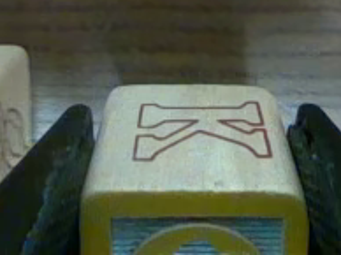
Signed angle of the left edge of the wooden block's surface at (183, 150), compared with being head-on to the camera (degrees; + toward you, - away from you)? -2
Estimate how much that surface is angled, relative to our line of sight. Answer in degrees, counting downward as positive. -56
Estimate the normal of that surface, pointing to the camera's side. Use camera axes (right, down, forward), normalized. [-0.03, -0.85, -0.53]
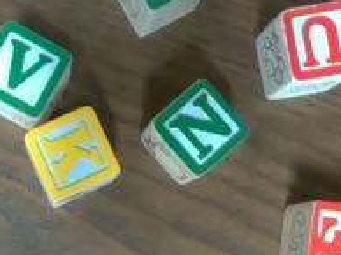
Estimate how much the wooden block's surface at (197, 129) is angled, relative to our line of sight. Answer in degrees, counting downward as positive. -13
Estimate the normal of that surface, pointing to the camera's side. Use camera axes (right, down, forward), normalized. [0.21, -0.22, -0.95]
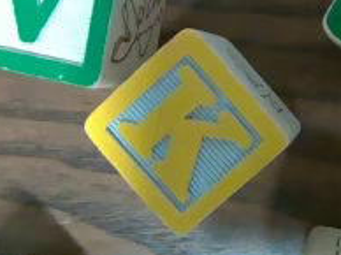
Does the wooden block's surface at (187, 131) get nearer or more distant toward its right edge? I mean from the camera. nearer
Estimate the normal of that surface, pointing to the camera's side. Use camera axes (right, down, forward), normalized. [-0.28, 0.12, -0.95]
